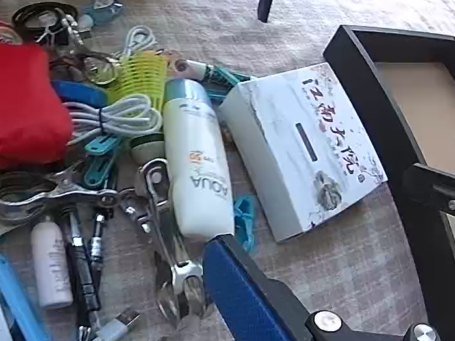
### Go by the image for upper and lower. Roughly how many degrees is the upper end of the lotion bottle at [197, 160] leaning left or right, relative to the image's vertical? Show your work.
Ends: upper [181, 77]; lower [208, 244]
Result: 9 degrees left

